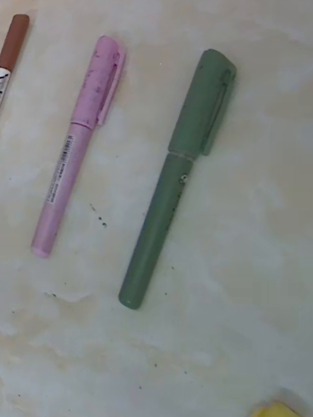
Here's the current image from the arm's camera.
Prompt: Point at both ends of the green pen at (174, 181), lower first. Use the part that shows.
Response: (124, 305) and (225, 52)

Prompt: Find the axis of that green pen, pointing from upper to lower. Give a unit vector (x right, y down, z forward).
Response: x=-0.38, y=0.92, z=-0.13

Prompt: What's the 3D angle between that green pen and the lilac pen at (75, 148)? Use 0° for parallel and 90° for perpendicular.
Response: 2°

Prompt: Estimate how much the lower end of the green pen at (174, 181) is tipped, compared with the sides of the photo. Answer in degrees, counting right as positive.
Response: -22

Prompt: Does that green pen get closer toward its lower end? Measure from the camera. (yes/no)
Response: yes

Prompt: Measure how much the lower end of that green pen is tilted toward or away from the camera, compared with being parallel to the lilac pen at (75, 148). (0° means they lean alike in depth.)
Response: 0°

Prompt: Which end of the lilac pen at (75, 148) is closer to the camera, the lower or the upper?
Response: lower

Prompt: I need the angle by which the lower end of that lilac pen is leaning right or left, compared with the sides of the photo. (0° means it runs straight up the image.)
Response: 20° left

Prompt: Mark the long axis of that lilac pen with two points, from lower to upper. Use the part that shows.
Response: (36, 255) and (116, 38)

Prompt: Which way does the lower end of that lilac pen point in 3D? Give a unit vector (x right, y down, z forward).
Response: x=-0.34, y=0.93, z=-0.14

